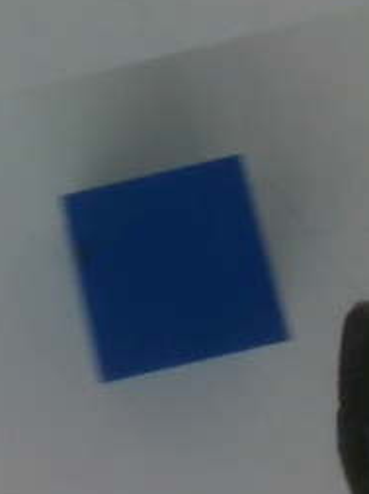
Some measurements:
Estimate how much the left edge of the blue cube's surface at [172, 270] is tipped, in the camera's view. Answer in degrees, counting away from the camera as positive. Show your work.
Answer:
Normal (right, down, forward): (0.07, -0.20, -0.98)
Result: -3
